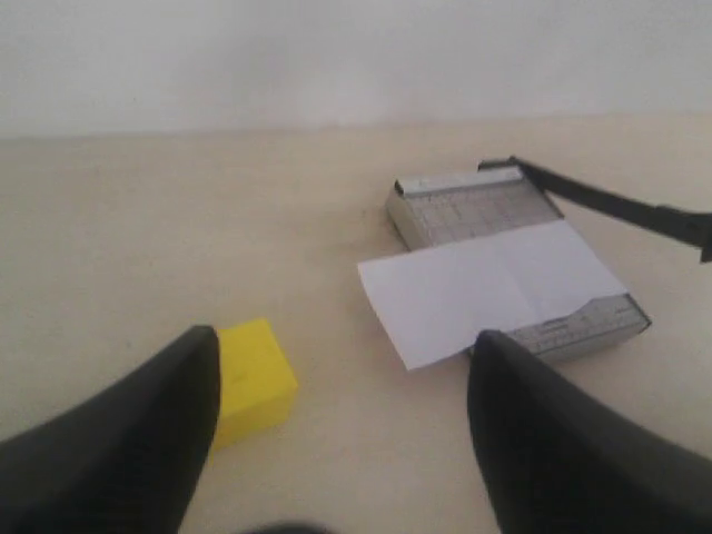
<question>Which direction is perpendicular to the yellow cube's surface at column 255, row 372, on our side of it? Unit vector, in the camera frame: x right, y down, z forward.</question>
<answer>[0.23, -0.63, -0.74]</answer>
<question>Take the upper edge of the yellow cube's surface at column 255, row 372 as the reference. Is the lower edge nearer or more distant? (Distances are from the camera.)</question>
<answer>Nearer</answer>
